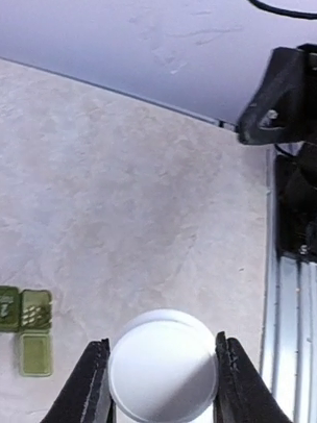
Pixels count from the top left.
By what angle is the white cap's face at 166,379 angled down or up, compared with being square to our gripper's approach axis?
44° up
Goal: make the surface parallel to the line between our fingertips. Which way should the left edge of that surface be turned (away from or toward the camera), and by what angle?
0°
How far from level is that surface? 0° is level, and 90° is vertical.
31°
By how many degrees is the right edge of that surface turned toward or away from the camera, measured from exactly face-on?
0°
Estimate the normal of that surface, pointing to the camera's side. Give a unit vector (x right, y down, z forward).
x=-0.01, y=-0.20, z=-0.98
